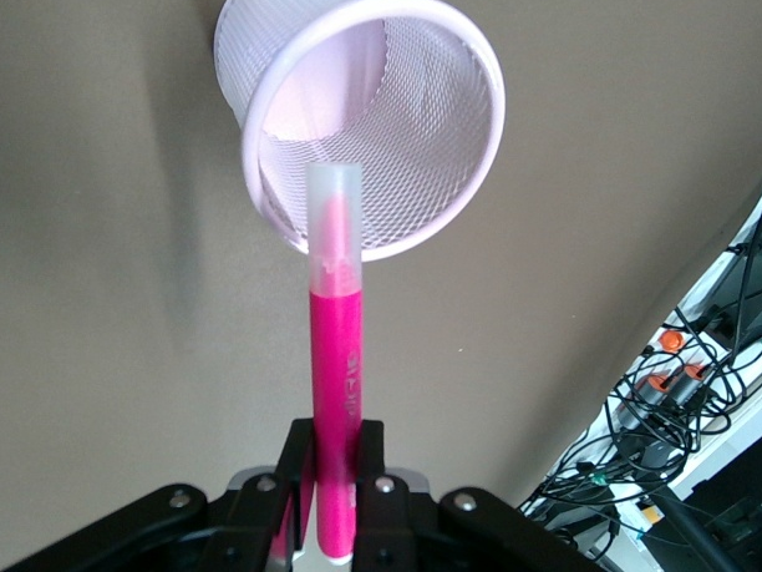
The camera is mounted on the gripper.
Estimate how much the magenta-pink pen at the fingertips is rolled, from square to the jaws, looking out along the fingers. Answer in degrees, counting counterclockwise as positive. -2
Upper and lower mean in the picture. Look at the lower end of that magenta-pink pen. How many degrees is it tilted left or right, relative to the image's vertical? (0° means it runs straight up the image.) 0°
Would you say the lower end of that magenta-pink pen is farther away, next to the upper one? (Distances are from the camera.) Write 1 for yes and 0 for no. 1
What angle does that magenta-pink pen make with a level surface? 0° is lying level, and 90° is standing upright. 25°
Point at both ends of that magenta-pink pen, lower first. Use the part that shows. (333,564) and (337,163)
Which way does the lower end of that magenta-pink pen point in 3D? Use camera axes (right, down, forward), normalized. x=-0.03, y=0.96, z=0.27
